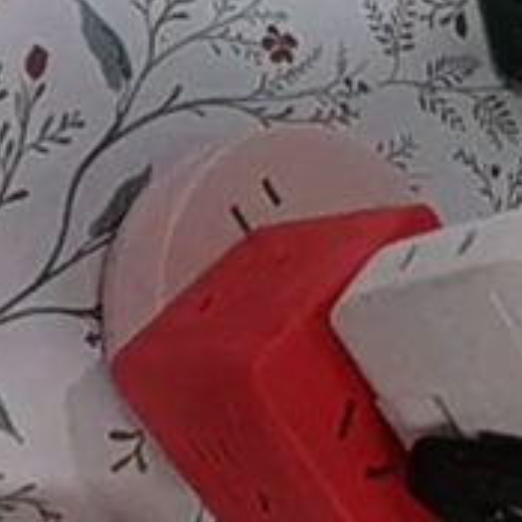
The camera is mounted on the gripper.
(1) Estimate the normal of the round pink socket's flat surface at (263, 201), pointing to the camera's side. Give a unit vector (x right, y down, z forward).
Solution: x=0.54, y=-0.15, z=-0.83
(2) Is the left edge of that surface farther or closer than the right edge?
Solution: closer
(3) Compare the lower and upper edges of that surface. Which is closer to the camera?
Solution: lower
